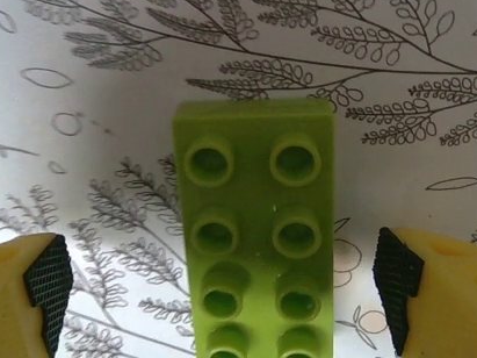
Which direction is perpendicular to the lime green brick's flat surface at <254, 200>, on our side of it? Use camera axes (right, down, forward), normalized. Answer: [-0.06, 0.49, -0.87]
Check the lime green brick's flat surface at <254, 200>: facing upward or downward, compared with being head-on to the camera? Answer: down
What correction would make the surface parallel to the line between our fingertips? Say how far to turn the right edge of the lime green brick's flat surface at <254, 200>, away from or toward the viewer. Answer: turn it away from the viewer by 6°
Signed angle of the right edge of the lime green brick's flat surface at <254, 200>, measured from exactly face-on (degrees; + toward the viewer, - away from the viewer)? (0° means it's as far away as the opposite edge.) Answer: 2
